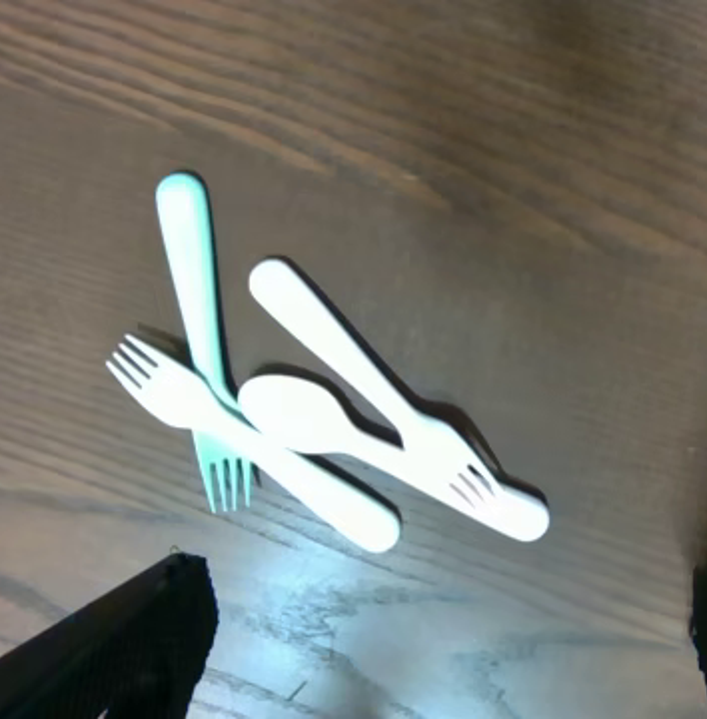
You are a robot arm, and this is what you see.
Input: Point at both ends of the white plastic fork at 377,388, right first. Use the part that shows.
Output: 496,505 and 255,267
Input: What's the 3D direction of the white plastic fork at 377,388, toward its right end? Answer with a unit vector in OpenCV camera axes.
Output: x=0.70, y=0.69, z=-0.18
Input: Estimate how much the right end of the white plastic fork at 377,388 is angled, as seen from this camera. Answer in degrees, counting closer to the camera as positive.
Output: 8
